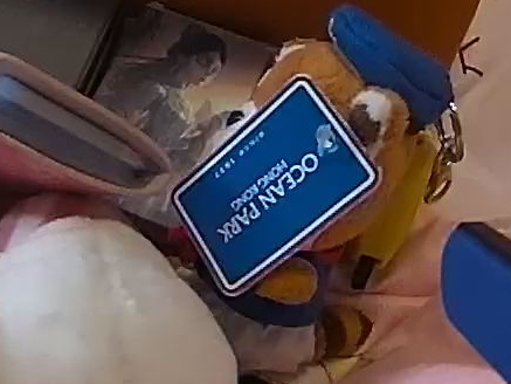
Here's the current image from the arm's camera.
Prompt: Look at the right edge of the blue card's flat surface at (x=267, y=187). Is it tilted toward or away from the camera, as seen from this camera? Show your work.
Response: Normal (right, down, forward): x=-0.50, y=0.04, z=-0.87
Result: Toward

